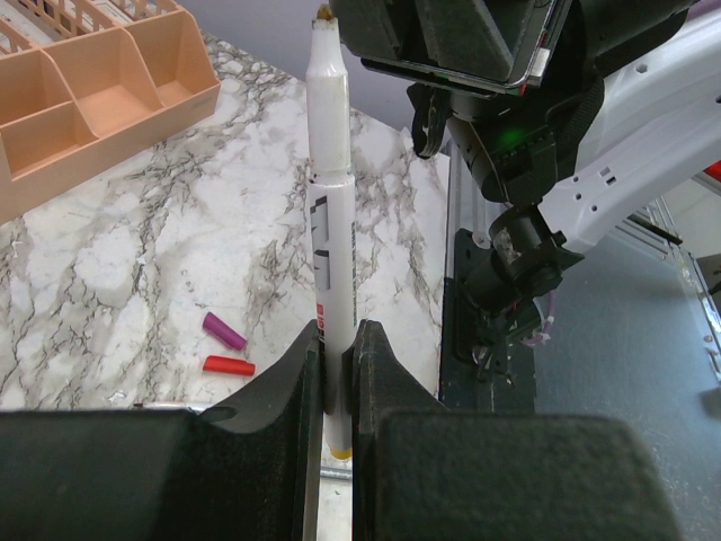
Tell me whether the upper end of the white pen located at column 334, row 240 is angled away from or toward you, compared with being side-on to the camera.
Toward me

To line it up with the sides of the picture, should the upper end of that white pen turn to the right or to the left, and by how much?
Turn it to the right by 2 degrees

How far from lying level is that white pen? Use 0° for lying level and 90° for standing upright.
56 degrees

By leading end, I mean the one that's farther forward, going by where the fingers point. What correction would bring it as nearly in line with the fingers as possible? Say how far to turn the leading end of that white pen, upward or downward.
Turn it downward by 72 degrees

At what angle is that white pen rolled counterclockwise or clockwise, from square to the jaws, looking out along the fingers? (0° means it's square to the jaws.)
0 degrees

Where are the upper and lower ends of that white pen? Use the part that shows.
column 325, row 5 and column 342, row 459

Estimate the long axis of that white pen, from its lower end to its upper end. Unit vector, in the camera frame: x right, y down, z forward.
(0.00, -0.86, -0.51)

